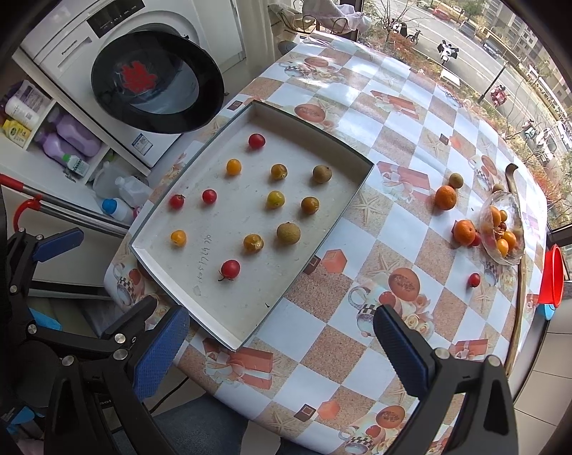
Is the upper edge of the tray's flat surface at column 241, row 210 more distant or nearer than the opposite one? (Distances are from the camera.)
more distant
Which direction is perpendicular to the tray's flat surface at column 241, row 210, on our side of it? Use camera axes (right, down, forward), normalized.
(-0.04, -0.25, -0.97)
